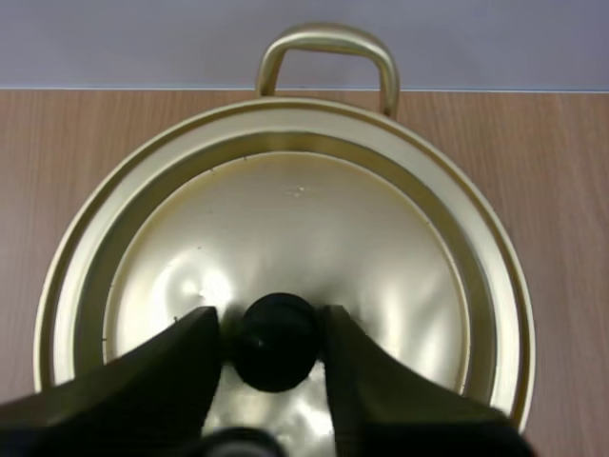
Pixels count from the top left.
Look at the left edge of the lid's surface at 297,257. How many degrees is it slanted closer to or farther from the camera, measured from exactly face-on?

Farther from the camera by 1 degree

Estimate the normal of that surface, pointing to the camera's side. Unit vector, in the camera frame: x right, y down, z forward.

x=0.00, y=-0.14, z=-0.99

